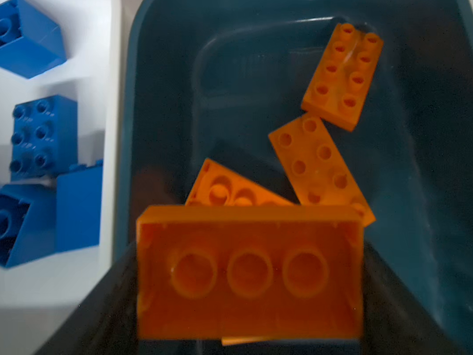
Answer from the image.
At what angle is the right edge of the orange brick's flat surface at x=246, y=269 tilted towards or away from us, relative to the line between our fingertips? 1° towards.
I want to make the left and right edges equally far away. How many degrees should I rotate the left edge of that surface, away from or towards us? Turn it 1° towards us.
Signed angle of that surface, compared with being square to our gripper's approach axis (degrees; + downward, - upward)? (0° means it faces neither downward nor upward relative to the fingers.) -31
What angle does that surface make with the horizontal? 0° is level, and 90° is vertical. 14°.
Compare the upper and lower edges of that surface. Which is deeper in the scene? Lower.
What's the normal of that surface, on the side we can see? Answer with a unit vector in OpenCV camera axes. [-0.05, 0.20, -0.98]
